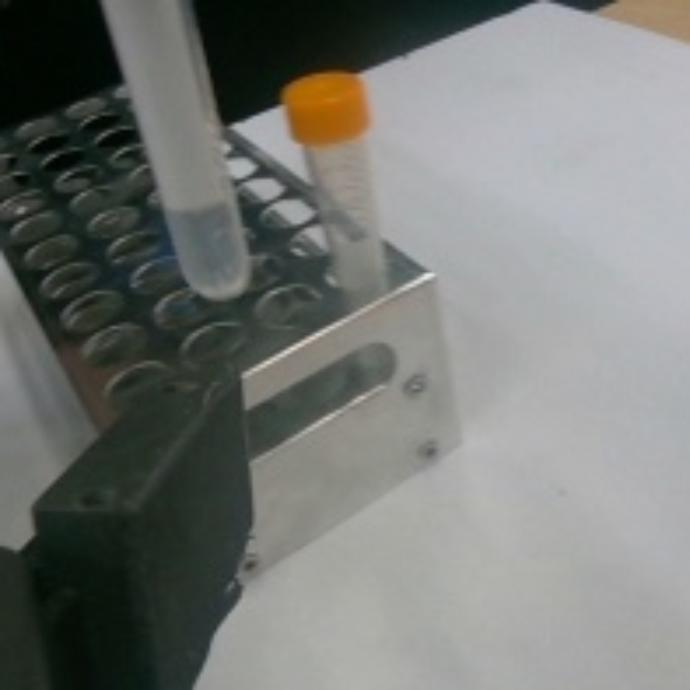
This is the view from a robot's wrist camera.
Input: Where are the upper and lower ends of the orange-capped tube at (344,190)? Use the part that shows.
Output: (320,74) and (366,297)
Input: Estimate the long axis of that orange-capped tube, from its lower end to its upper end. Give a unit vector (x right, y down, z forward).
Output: [-0.18, -0.73, -0.66]
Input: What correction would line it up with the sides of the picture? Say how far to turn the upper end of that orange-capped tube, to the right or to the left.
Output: Turn it right by 12°
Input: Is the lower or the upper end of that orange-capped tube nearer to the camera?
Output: Upper
